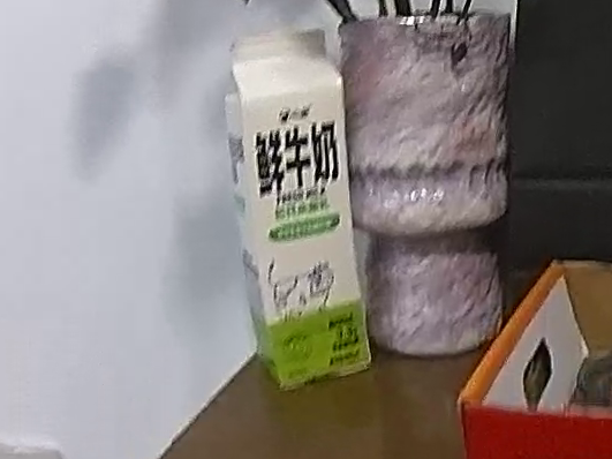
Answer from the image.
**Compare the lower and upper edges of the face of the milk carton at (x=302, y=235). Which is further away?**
Lower.

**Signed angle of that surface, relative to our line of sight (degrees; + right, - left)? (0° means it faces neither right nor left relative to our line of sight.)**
14

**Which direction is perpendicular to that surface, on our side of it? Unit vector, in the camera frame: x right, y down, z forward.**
(0.25, 0.17, -0.95)

